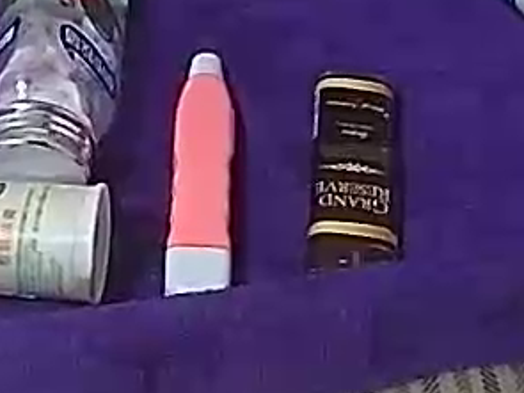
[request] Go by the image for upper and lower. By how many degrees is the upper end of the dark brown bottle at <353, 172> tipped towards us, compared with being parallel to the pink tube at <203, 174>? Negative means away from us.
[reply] 0
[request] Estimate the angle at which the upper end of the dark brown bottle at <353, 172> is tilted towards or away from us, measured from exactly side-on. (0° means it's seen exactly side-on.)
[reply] Away from us by 44°
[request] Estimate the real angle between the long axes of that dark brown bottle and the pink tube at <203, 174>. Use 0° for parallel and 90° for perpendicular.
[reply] 2°
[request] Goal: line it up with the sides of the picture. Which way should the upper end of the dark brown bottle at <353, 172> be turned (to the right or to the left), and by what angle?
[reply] Turn it to the right by 2°
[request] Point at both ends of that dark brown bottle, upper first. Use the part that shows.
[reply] <349, 74> and <356, 269>
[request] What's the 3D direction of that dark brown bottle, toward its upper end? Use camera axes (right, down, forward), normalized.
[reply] [0.03, -0.74, 0.67]
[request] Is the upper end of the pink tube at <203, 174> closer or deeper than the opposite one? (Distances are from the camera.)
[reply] Deeper
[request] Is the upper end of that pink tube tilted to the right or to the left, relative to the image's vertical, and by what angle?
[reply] To the right by 2°
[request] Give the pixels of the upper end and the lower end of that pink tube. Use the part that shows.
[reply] <206, 52> and <199, 297>
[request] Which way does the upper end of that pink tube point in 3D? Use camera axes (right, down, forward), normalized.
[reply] [-0.01, -0.74, 0.67]
